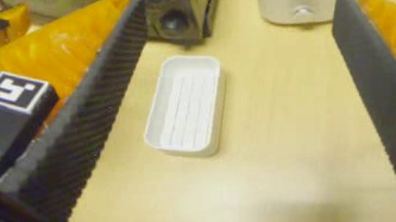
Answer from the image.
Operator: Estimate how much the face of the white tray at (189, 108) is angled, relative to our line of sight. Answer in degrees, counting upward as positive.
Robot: 22
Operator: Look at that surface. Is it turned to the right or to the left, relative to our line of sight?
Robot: To the left
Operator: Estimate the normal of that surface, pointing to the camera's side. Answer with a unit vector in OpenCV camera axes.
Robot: x=-0.18, y=-0.36, z=-0.92
